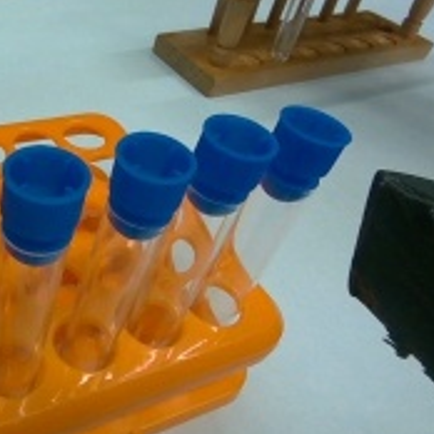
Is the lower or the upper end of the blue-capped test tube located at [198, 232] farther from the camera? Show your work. Ends: lower [147, 345]; upper [247, 119]
Axis, upper to lower (right, down, forward): x=-0.32, y=0.70, z=0.64
Result: lower
